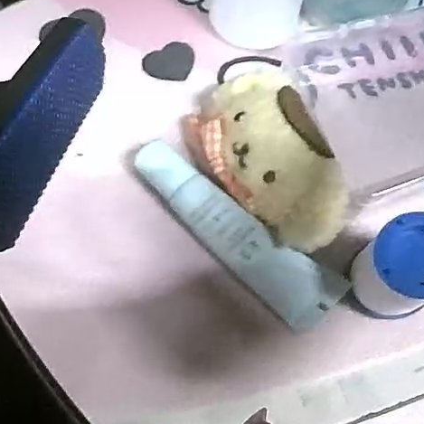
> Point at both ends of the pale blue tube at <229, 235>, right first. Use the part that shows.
<325, 315> and <140, 146>
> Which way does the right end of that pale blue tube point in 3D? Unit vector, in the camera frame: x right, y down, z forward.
[0.69, 0.70, -0.19]
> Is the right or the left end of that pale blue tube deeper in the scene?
Left.
